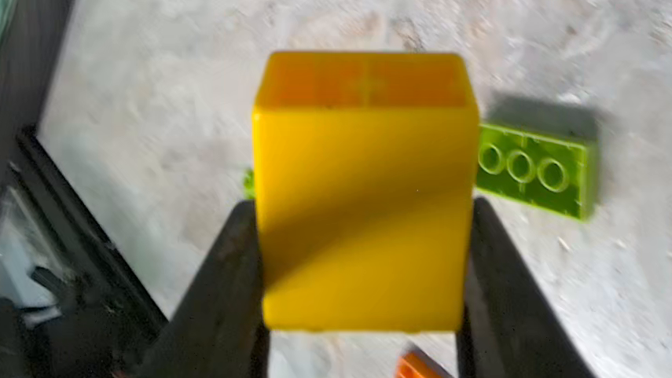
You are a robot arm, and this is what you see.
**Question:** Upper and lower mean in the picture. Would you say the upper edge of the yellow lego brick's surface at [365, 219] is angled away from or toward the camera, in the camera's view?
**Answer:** Toward.

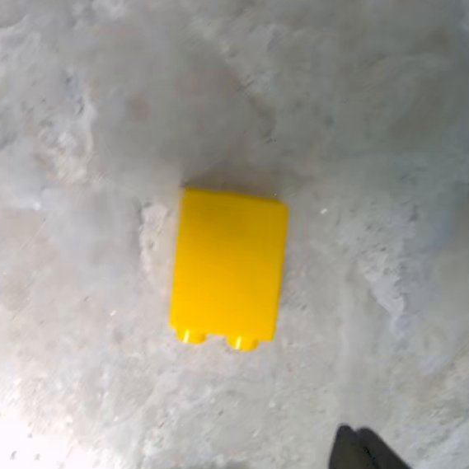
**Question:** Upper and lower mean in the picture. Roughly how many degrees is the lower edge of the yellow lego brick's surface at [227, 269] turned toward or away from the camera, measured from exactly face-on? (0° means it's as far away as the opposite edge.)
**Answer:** 14 degrees away.

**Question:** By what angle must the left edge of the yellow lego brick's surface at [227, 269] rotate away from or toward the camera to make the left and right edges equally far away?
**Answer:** Turn it 12 degrees away from the camera.

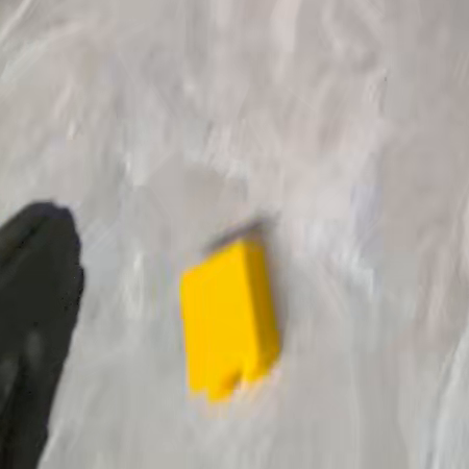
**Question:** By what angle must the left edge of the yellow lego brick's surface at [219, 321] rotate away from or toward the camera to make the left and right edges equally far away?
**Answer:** Turn it 36 degrees toward the camera.

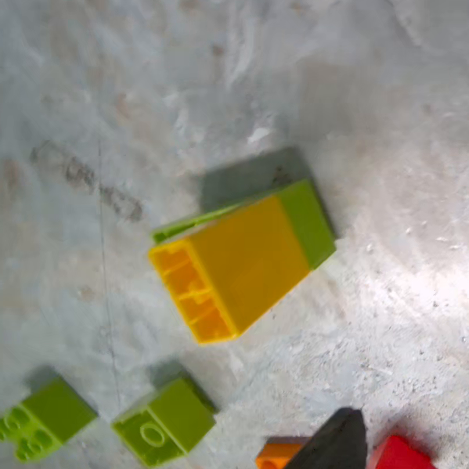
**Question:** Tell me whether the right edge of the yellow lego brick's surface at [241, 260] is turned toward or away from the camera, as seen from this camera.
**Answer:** Away.

